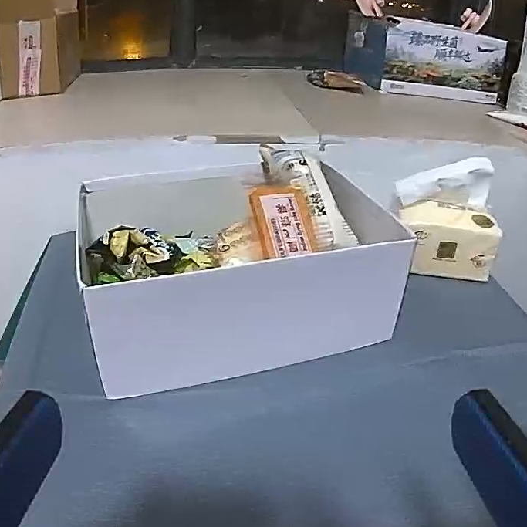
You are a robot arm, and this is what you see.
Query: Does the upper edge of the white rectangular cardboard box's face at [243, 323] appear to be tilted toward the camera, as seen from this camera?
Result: Yes
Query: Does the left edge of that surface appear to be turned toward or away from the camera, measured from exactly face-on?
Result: Toward the camera
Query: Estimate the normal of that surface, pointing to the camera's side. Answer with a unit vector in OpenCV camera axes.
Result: x=0.34, y=0.53, z=-0.78
